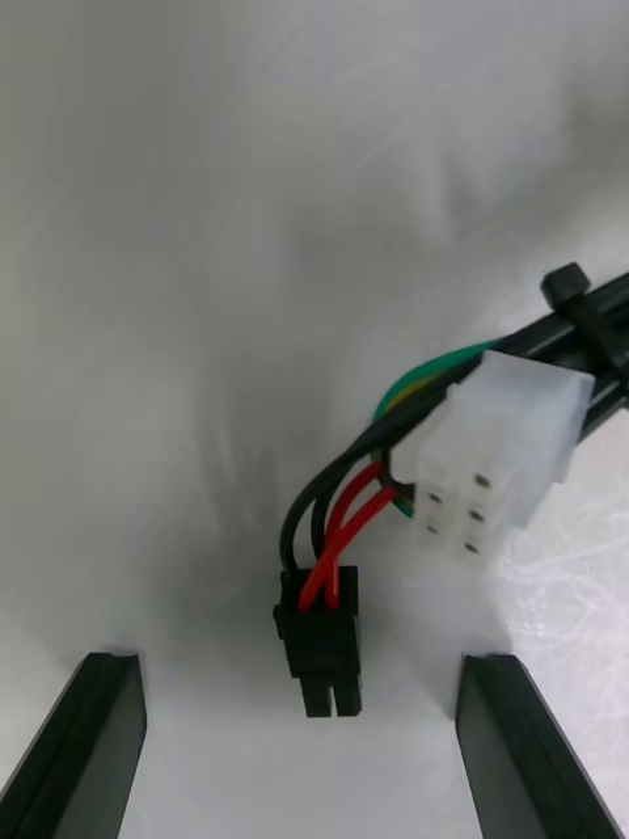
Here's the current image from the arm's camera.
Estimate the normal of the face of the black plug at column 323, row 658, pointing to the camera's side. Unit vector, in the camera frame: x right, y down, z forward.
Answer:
x=-0.02, y=0.33, z=-0.94
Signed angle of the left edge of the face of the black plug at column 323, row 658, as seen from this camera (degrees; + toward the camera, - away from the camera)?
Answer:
-1
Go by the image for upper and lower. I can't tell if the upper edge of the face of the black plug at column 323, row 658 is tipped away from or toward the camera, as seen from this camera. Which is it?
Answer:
Toward the camera
